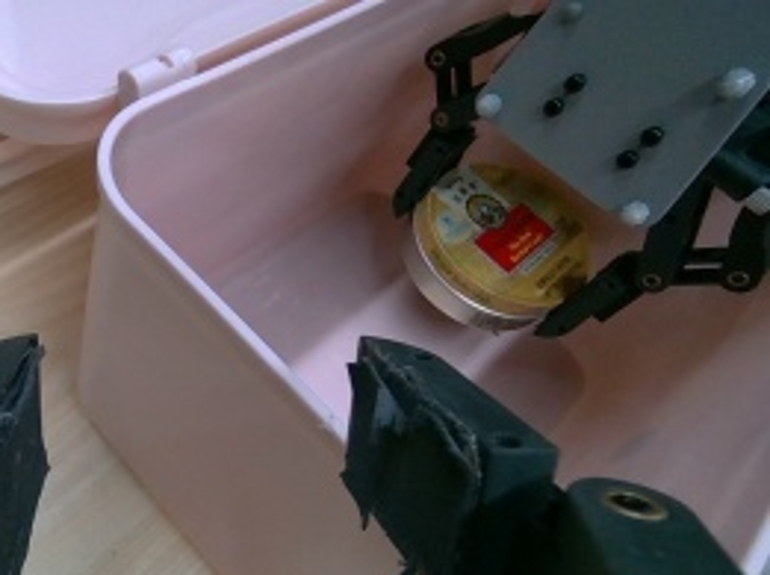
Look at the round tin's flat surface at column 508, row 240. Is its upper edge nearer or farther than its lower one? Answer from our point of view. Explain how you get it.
Normal (right, down, forward): [0.35, -0.47, -0.81]
Result: Farther

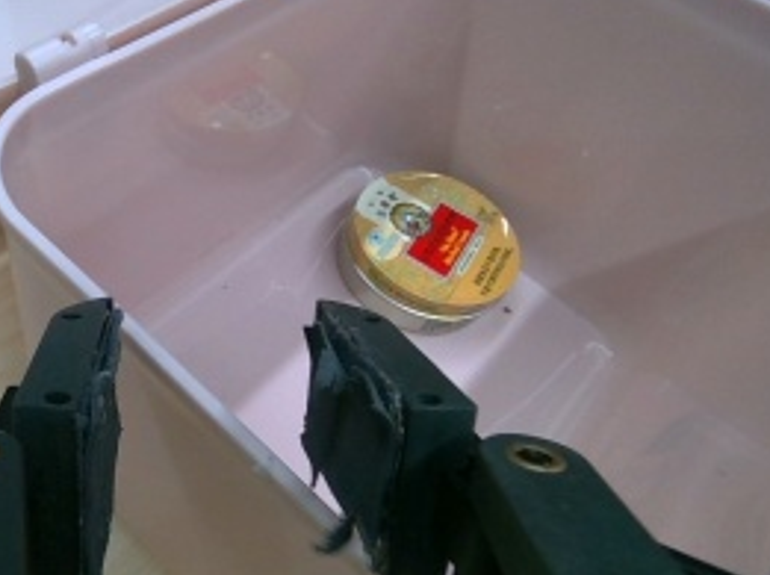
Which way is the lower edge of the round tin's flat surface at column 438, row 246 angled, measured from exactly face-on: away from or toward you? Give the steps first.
Normal (right, down, forward): [0.36, -0.53, -0.77]
Result: Toward

